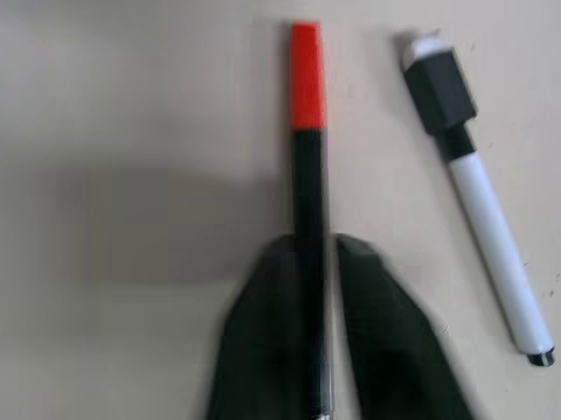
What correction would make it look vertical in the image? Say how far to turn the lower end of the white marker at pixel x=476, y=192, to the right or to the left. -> Turn it 21 deg to the left.
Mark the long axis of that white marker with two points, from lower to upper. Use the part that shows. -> x=542, y=366 and x=416, y=38
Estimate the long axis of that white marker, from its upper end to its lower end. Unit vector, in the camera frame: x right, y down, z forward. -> x=0.38, y=0.92, z=0.04
